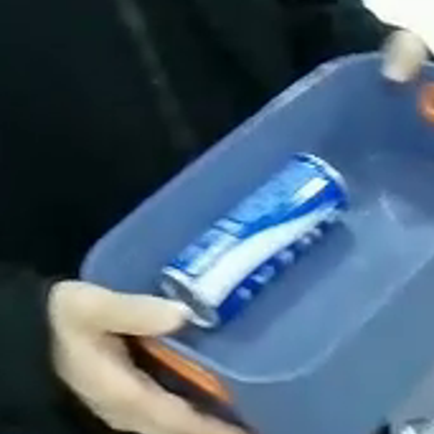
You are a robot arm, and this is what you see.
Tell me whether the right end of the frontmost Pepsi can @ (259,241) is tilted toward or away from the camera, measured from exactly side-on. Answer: Away from the camera.
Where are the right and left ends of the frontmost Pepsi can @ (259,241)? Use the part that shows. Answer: (337,173) and (184,311)
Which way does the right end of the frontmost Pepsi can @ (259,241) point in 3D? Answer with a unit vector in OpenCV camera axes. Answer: (0.70, -0.62, 0.35)
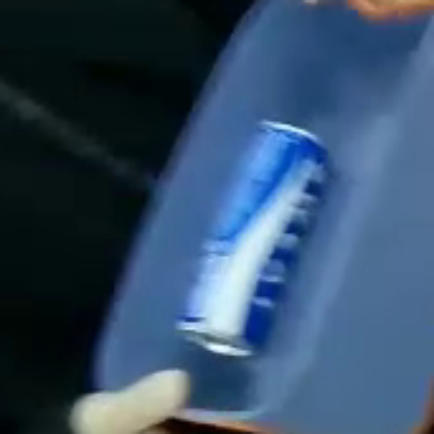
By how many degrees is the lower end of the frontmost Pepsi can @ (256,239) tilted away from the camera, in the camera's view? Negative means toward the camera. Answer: -17
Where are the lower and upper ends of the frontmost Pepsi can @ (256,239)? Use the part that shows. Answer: (220,353) and (298,128)
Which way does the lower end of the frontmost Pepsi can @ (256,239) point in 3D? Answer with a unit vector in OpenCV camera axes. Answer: (-0.31, 0.90, -0.30)
